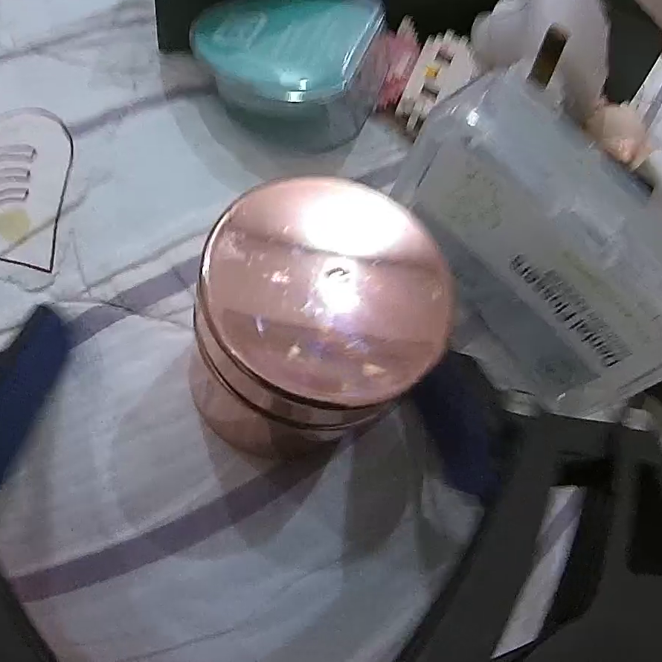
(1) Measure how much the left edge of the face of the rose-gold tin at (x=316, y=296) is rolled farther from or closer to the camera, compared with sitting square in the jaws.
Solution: 3 degrees closer
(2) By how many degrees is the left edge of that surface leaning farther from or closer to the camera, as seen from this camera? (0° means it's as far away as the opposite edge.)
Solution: 15 degrees closer
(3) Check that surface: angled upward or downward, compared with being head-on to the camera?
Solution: up
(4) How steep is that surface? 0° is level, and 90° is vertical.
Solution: 2 degrees
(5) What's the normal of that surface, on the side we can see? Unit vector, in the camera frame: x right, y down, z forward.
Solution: [0.26, -0.35, -0.90]
